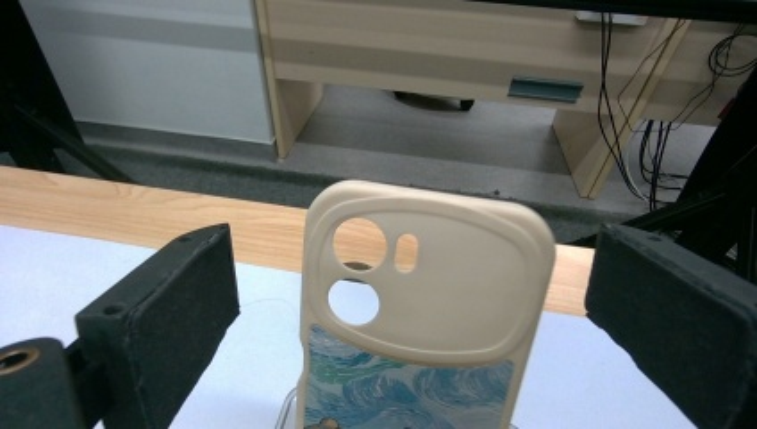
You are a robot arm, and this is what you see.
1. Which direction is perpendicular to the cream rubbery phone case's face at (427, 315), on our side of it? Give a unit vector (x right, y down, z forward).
x=-0.15, y=0.27, z=-0.95
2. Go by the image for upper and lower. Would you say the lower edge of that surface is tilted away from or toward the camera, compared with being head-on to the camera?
away
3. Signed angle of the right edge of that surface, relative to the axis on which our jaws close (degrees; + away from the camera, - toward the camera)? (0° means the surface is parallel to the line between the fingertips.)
-9
